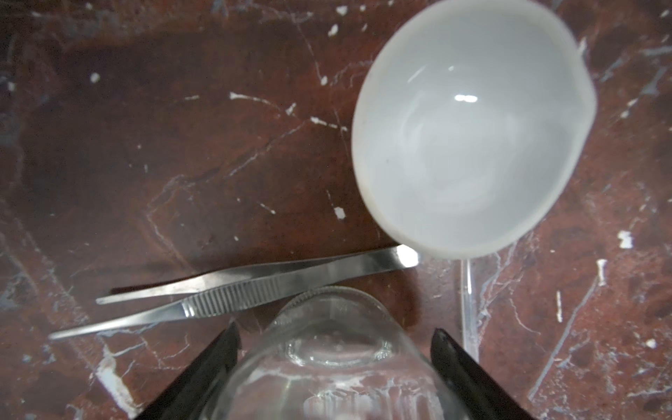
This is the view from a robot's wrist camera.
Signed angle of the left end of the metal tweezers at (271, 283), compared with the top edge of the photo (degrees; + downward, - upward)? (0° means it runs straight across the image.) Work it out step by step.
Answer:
Ends: left (48, 332); right (417, 250)
Result: 13
